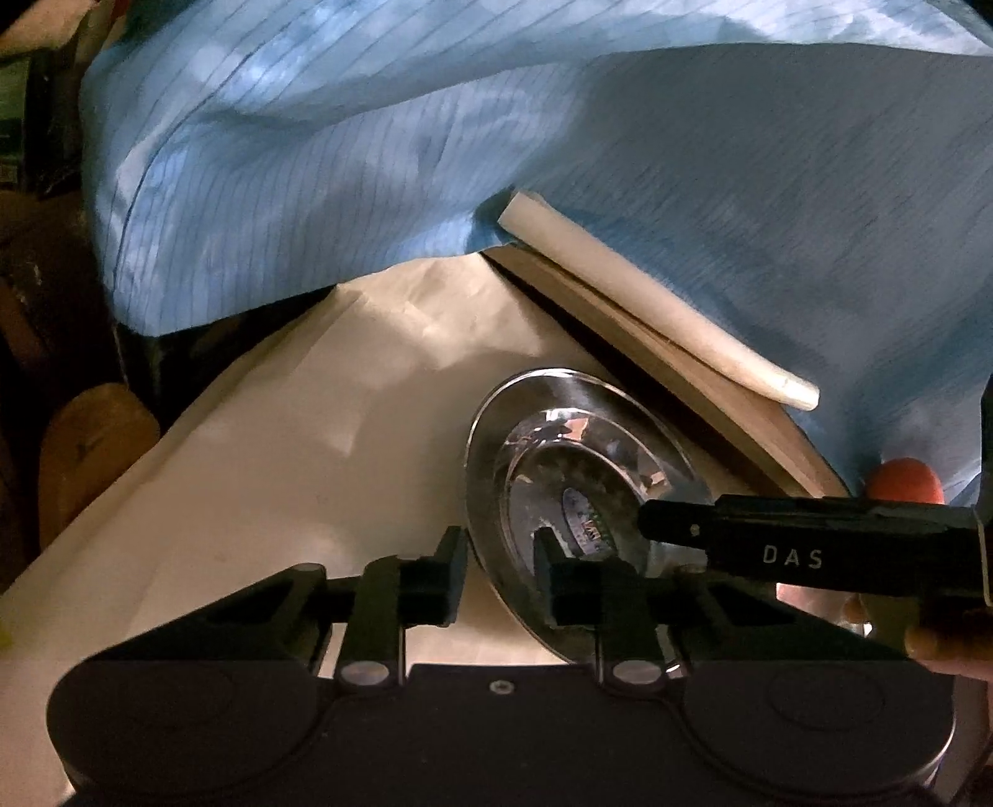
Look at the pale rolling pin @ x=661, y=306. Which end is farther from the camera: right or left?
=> the right end
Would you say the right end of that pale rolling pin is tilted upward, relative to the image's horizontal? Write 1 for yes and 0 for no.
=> 0
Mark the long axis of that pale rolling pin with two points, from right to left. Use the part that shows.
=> x=807, y=418 and x=503, y=210
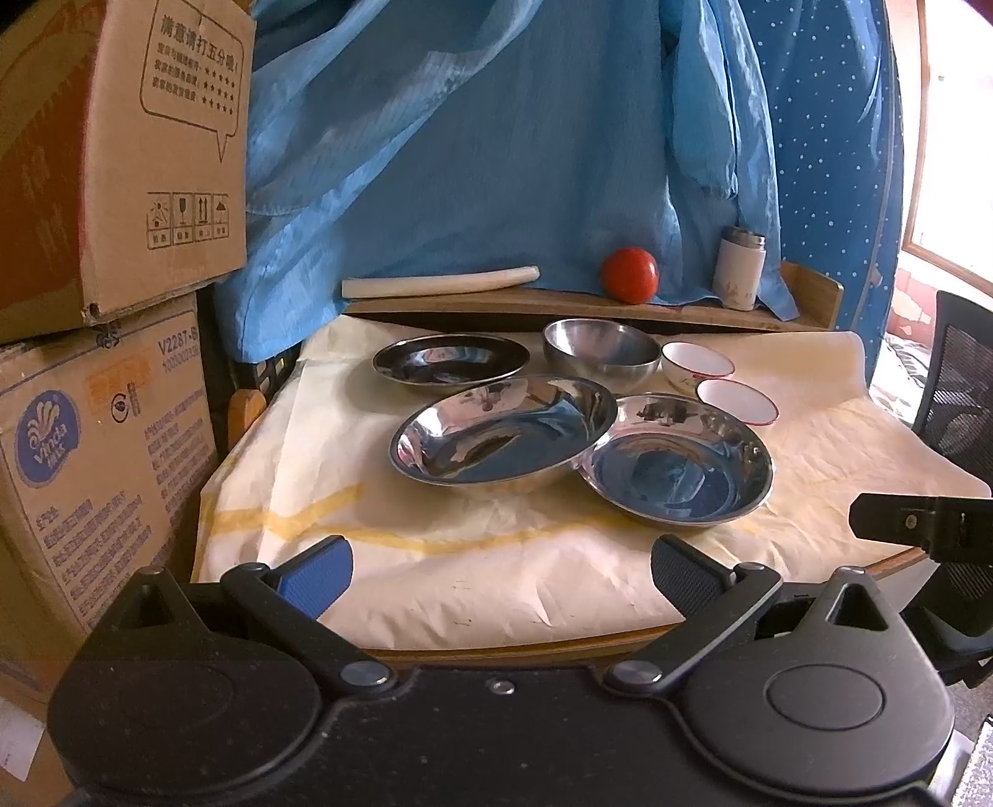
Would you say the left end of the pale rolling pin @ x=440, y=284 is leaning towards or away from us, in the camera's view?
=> towards us
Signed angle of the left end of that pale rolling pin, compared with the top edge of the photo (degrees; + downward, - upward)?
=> 5
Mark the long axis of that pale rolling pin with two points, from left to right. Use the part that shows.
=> x=341, y=294 and x=539, y=278
